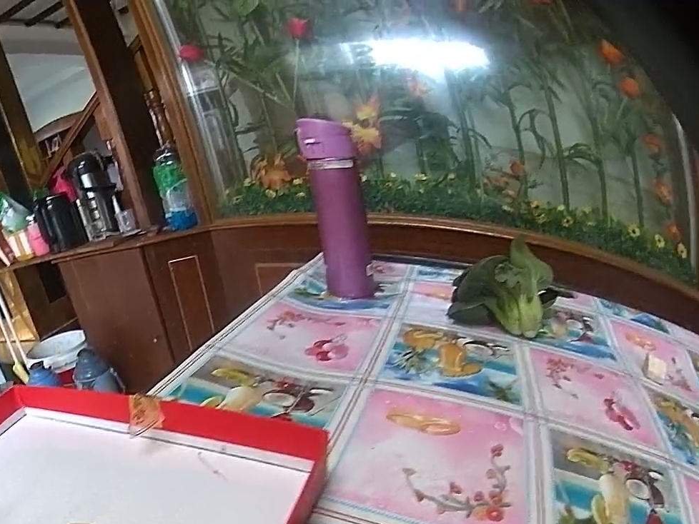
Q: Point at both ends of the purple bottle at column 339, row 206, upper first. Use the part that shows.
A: column 320, row 117 and column 351, row 298
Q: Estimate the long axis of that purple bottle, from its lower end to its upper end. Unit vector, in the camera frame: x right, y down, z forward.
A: x=-0.06, y=-0.97, z=-0.24
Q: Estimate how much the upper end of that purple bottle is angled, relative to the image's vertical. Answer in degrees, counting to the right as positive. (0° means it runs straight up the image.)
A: -10
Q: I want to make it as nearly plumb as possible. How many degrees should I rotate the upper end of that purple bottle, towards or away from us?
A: Turn it away from us by 1°.
